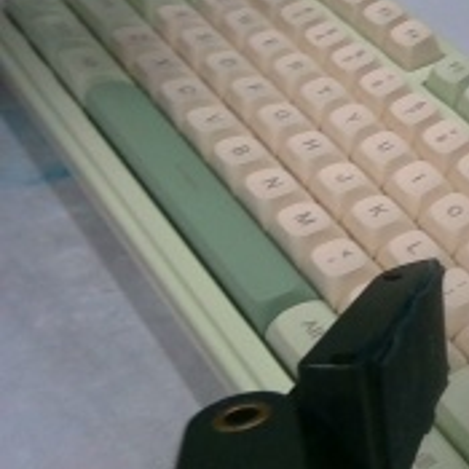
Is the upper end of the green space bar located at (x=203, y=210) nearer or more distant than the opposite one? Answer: More distant
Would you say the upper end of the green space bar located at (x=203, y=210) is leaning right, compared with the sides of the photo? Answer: No
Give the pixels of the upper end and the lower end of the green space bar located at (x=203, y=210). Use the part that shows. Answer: (x=97, y=84) and (x=291, y=315)
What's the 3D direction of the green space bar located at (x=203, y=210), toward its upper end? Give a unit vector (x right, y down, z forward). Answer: [-0.43, -0.58, 0.70]
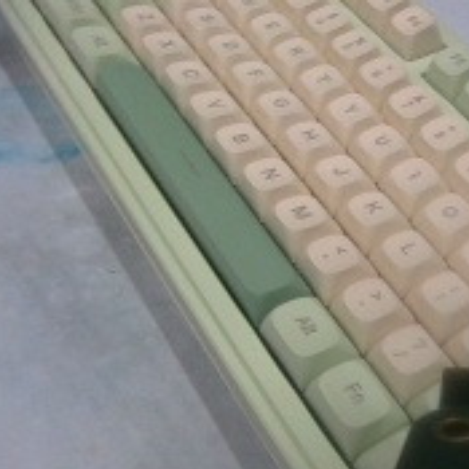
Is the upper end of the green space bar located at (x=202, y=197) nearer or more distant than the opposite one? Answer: More distant
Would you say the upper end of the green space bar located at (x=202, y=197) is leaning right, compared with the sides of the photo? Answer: No
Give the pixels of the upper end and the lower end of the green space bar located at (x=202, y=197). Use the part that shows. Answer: (x=109, y=61) and (x=280, y=311)
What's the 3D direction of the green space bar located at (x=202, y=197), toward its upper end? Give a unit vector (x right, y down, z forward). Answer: [-0.40, -0.63, 0.67]
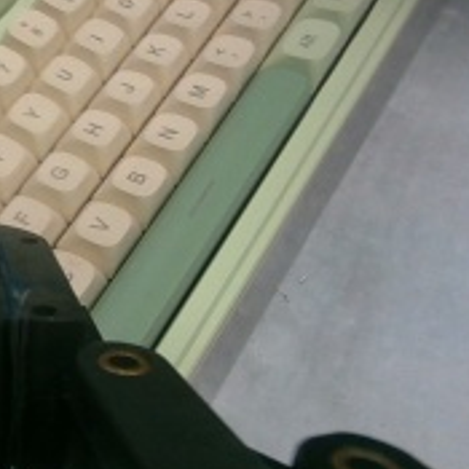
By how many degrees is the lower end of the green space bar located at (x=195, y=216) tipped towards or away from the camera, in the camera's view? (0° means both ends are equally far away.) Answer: 38° towards
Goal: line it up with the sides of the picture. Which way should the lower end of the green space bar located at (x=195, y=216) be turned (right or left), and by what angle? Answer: Turn it 34° right
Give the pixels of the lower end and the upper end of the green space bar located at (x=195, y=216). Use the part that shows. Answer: (x=111, y=341) and (x=293, y=69)
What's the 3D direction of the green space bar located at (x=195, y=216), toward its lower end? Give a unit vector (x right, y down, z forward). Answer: [-0.40, 0.70, -0.59]
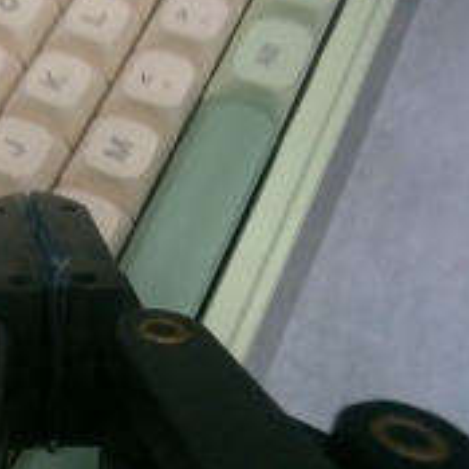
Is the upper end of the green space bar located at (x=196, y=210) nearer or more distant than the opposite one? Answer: More distant
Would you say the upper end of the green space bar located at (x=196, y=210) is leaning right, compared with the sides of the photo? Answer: Yes
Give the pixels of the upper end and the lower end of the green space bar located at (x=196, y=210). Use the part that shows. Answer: (x=249, y=105) and (x=147, y=306)
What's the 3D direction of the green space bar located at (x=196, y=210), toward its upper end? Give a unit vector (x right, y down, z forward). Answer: [0.35, -0.80, 0.48]
